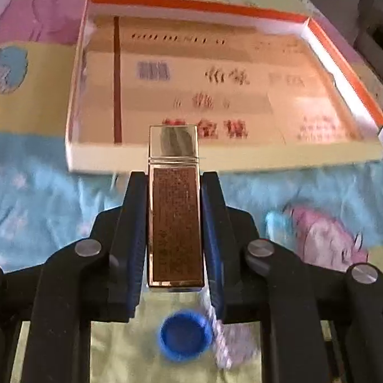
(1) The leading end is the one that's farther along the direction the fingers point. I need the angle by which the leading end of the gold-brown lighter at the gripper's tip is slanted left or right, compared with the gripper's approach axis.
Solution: 0 degrees
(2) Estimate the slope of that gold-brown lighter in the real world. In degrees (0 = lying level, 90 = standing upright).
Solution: 7 degrees
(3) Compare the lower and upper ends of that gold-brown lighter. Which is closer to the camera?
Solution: lower
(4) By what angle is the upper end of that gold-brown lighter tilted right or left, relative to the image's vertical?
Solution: 0 degrees
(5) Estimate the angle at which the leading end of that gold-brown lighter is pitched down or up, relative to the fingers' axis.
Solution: 34 degrees up
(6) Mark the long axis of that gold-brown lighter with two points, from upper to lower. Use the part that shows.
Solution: (174, 125) and (174, 290)
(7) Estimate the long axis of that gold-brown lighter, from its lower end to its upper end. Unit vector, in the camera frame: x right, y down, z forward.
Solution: [-0.02, -0.91, 0.41]
